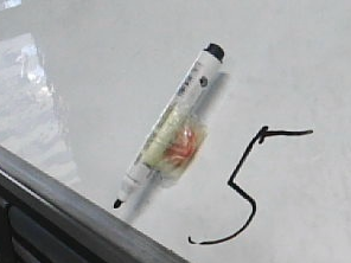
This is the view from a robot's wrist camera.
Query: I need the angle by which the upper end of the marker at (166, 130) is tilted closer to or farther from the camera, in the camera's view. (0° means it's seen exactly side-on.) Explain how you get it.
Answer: Ends: upper (219, 46); lower (117, 209)
Axis, lower to upper (right, down, forward): [0.55, -0.84, 0.01]
Result: 0°
